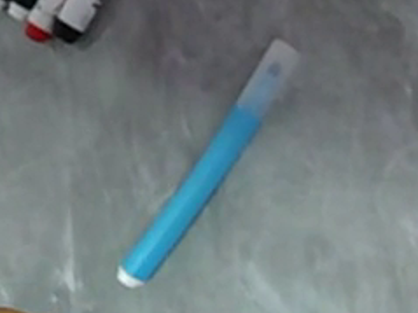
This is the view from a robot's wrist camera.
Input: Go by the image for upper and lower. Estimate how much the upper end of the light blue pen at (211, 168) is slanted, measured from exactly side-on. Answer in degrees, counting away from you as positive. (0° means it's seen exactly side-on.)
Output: -6
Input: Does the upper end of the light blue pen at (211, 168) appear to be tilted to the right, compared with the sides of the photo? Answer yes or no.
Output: yes
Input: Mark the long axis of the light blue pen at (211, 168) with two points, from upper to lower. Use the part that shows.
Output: (289, 45) and (125, 285)
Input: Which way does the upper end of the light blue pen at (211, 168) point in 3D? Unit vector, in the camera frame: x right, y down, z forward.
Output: (0.56, -0.82, -0.09)
